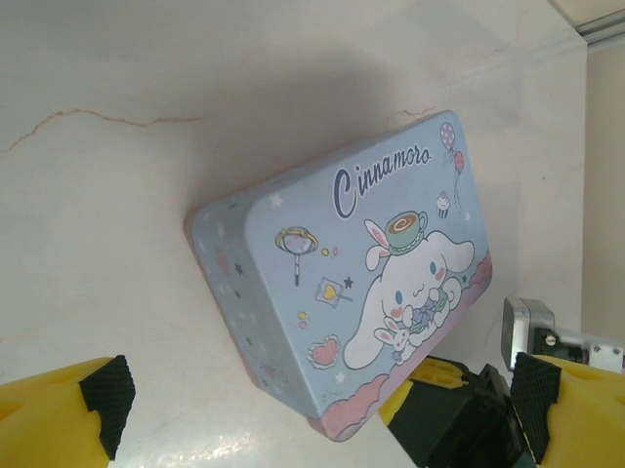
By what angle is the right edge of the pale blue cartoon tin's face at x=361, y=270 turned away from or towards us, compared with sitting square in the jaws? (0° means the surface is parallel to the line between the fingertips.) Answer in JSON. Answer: {"direction": "away", "degrees": 39}
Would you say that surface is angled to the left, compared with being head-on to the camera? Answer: No
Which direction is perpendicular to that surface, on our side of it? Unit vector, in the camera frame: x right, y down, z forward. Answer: x=0.61, y=0.01, z=-0.79
